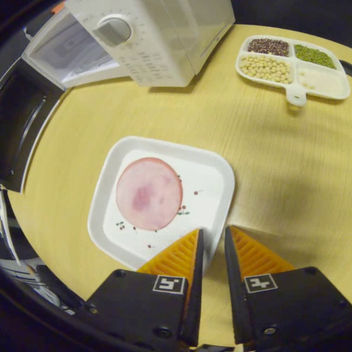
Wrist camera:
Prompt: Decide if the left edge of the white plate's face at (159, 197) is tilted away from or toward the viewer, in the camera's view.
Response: Away.

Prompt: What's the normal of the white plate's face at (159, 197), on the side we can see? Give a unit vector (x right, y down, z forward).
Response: (-0.36, -0.19, -0.91)

